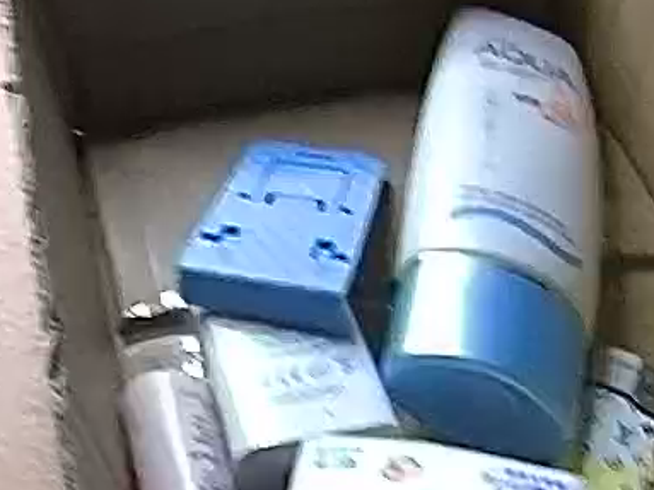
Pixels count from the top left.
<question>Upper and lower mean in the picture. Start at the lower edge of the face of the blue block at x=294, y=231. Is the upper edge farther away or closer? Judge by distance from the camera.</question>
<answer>Farther away</answer>
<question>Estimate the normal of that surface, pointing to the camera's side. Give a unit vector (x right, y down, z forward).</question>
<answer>x=0.07, y=-0.88, z=-0.47</answer>
